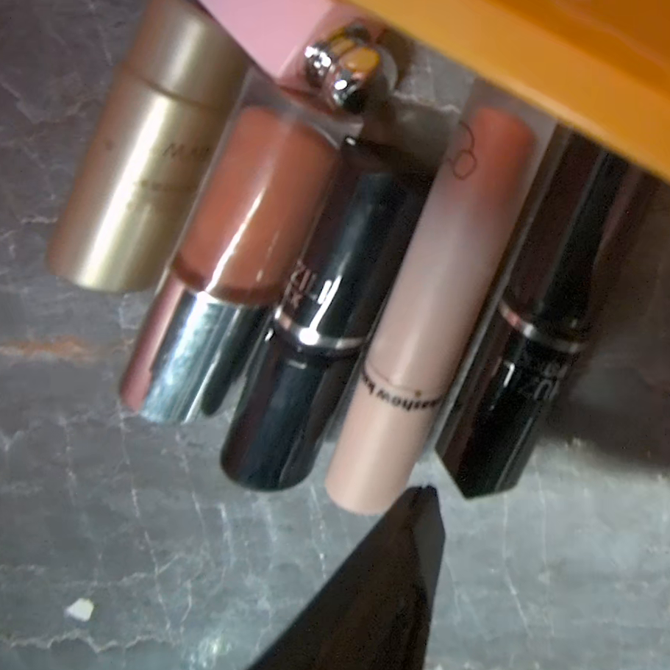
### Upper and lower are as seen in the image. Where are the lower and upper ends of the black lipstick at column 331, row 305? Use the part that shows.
column 252, row 488 and column 397, row 153

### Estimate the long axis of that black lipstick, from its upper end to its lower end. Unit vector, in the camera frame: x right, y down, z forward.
x=-0.33, y=0.82, z=0.47

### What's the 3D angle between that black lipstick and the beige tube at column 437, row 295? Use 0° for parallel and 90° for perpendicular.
3 deg

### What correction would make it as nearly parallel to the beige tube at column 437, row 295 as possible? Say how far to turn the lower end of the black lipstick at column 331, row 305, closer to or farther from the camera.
Turn it 1 deg closer to the camera

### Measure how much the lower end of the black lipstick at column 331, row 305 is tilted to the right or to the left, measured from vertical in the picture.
23 deg left

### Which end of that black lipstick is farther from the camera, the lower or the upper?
Lower

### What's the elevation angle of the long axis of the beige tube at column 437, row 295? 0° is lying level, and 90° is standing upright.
4 deg

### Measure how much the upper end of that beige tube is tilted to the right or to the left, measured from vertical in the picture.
21 deg right

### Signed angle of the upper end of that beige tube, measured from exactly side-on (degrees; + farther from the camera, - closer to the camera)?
-23

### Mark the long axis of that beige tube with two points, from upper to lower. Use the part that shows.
column 510, row 111 and column 353, row 511

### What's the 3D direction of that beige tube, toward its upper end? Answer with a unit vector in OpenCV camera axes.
x=0.27, y=-0.85, z=-0.46

